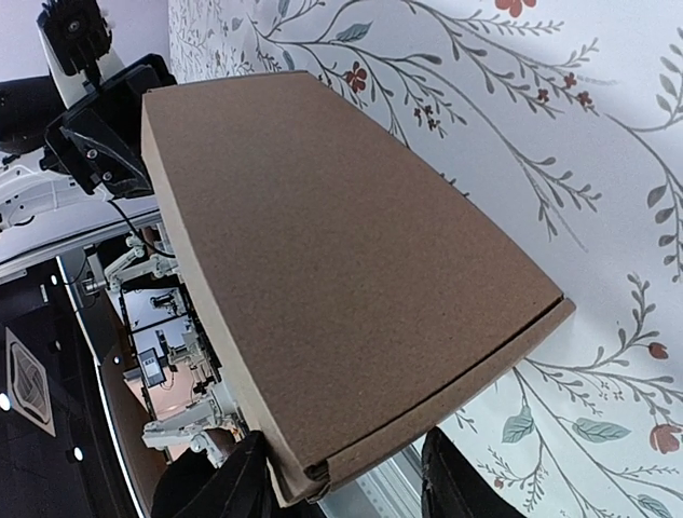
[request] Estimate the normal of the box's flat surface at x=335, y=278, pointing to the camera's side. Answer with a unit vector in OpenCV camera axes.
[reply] (0.12, -0.65, -0.75)
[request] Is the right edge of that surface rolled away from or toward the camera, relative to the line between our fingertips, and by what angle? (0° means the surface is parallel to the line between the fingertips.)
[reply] 7 degrees away
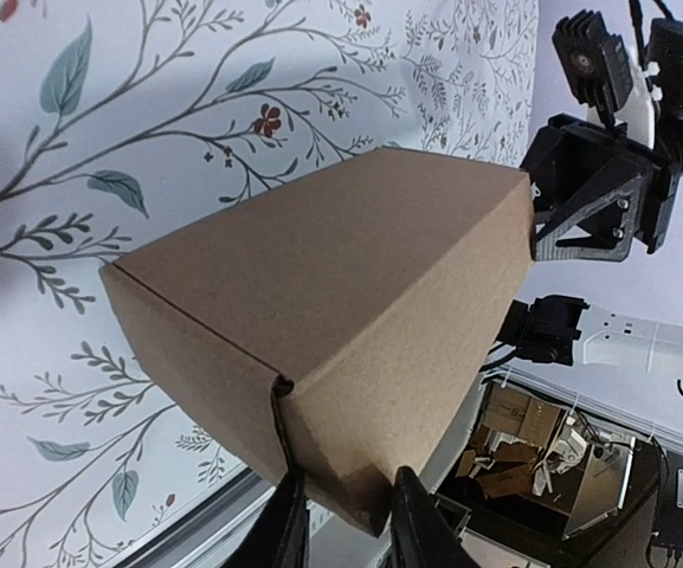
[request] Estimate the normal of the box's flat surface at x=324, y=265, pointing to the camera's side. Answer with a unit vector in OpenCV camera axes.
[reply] (-0.06, -0.85, -0.52)
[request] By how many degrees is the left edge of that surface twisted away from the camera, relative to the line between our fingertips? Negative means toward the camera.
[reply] 3
